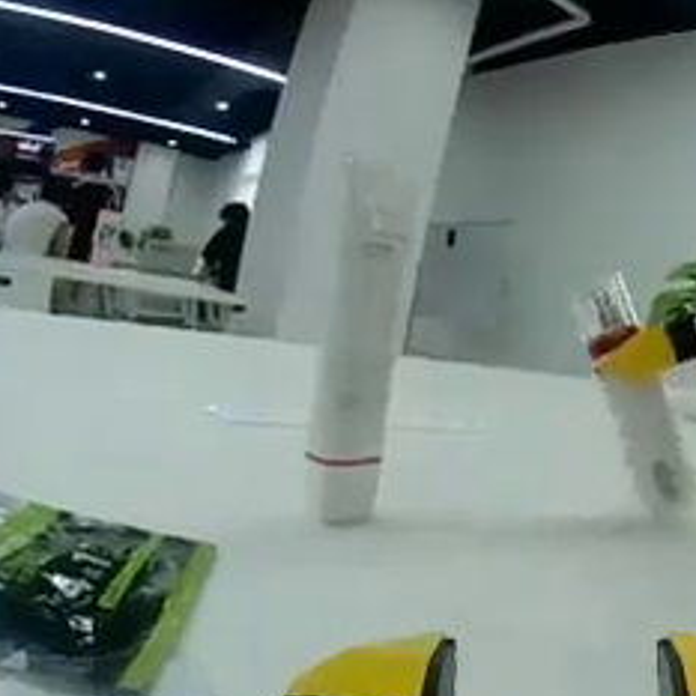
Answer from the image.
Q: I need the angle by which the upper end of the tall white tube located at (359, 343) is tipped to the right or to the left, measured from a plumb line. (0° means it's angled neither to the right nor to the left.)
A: To the left by 1°
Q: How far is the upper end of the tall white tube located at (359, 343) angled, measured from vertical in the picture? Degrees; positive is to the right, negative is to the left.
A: 8
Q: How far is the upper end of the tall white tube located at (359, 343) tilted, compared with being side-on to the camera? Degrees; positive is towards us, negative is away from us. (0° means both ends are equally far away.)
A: 9
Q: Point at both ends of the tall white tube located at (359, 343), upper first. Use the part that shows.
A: (391, 164) and (339, 525)
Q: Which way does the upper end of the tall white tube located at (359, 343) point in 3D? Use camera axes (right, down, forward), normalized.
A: [0.14, -0.98, -0.15]
